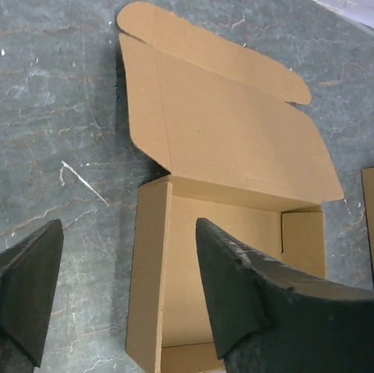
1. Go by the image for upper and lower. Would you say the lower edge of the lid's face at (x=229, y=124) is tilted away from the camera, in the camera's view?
no
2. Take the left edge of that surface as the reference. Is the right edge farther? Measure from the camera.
yes
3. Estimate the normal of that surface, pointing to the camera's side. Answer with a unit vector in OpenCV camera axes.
(0.61, -0.43, -0.67)
